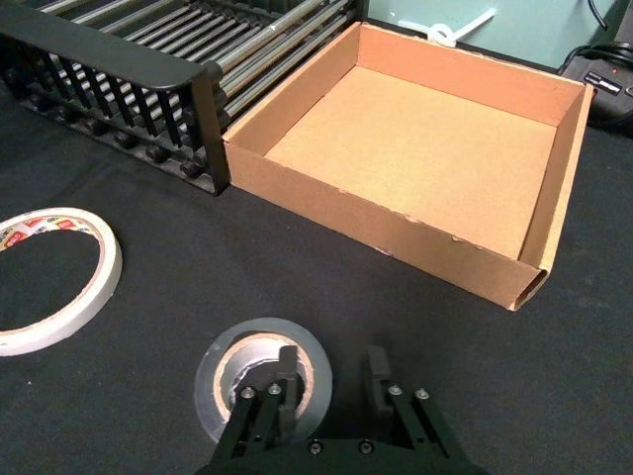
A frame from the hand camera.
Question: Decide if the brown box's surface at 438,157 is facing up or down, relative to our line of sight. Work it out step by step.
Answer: Normal (right, down, forward): (0.01, -0.62, -0.78)
Result: up

